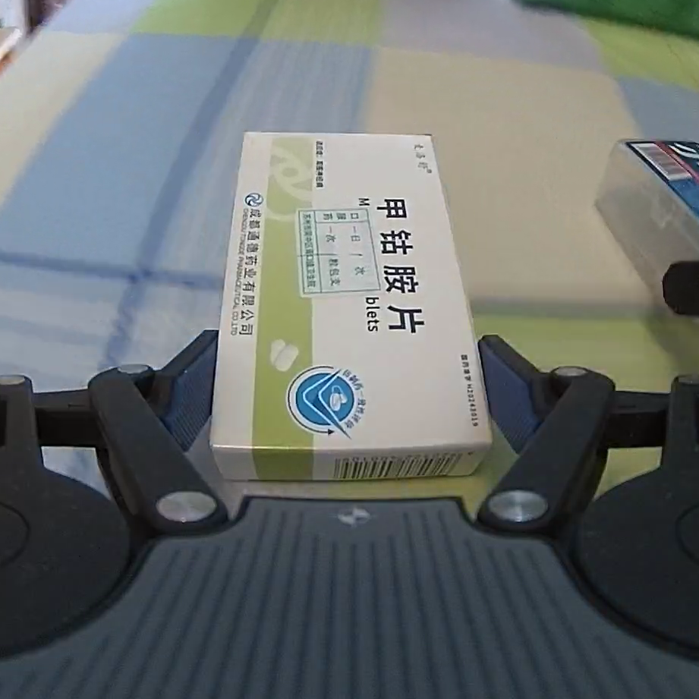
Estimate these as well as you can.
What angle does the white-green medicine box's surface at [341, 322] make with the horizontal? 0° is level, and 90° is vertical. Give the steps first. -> Normal (right, down, forward): x=0.05, y=-0.49, z=-0.87
Up: x=0.06, y=-0.50, z=-0.86
Result: 1°
